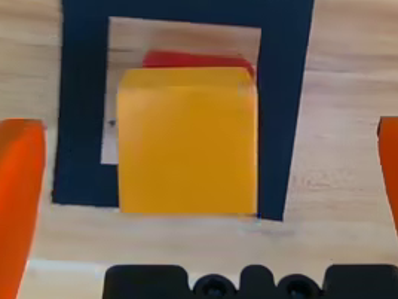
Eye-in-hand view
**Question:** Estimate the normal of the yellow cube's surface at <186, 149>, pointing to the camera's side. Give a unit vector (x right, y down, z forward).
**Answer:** (0.01, 0.28, -0.96)

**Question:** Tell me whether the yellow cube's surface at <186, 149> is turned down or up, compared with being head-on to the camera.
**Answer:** Down

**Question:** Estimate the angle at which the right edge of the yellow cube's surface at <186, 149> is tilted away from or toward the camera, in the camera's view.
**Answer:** Toward by 1 degree

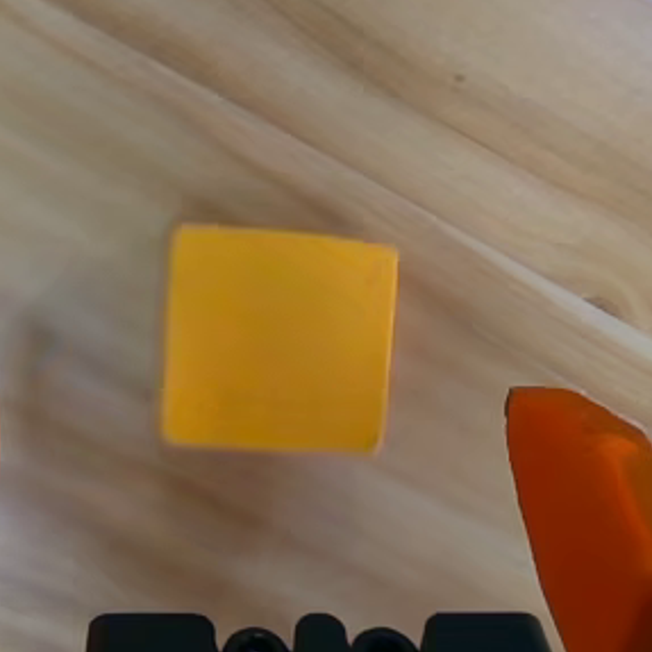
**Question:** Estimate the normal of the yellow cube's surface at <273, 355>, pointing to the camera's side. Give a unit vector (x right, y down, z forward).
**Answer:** (0.22, 0.06, -0.97)

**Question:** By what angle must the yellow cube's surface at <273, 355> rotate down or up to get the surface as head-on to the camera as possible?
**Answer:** Turn it up by 5 degrees

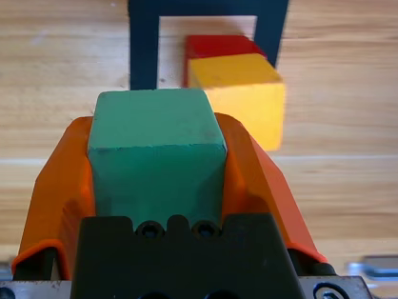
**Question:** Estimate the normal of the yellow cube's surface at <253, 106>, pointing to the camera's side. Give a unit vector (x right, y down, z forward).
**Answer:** (0.19, 0.53, -0.82)

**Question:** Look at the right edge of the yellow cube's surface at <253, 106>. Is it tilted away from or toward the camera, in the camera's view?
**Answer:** Away

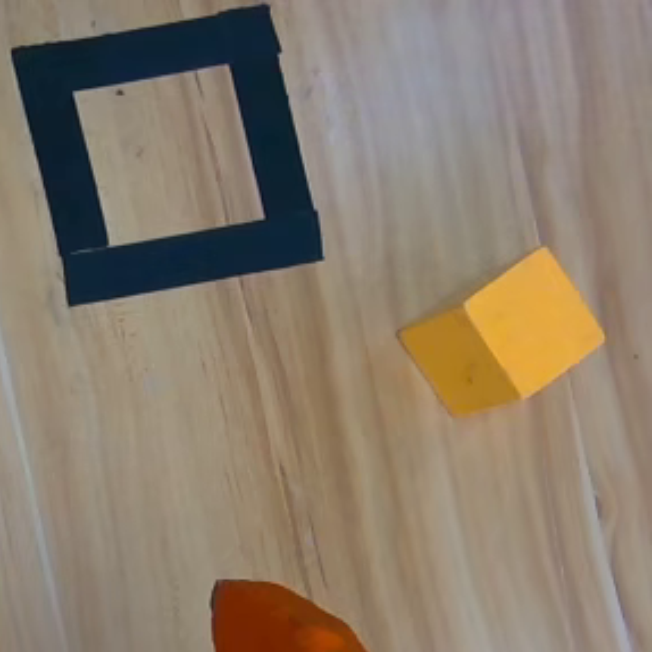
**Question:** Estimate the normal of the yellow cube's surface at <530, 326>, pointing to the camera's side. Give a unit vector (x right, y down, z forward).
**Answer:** (0.45, -0.25, -0.86)

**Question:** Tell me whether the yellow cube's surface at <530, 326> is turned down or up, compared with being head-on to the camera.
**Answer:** Up

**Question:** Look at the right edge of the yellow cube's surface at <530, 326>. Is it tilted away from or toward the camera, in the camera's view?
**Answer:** Away

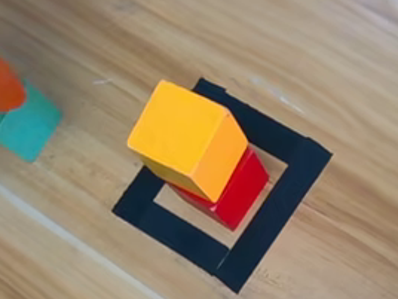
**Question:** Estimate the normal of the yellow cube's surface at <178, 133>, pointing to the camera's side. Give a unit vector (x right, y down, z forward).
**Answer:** (-0.34, -0.40, -0.85)

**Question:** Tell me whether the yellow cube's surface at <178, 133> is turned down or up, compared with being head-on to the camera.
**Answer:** Up

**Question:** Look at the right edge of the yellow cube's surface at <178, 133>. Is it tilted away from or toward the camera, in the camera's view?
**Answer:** Toward

